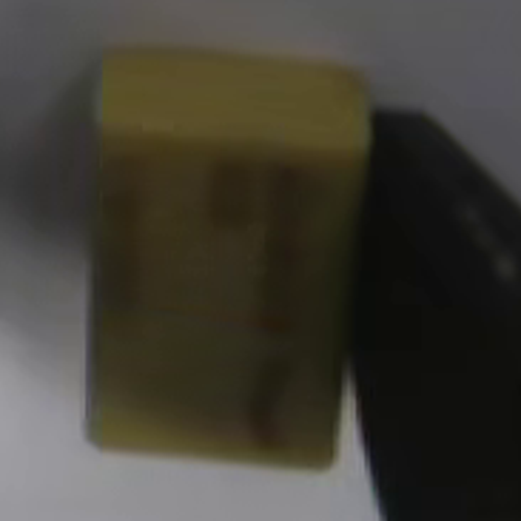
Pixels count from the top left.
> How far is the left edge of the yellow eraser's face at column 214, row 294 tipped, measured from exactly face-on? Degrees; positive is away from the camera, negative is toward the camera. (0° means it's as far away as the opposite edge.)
4
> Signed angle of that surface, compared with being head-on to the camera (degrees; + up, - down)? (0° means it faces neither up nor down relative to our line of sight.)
-38
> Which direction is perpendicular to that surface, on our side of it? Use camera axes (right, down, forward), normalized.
(-0.02, 0.60, -0.80)
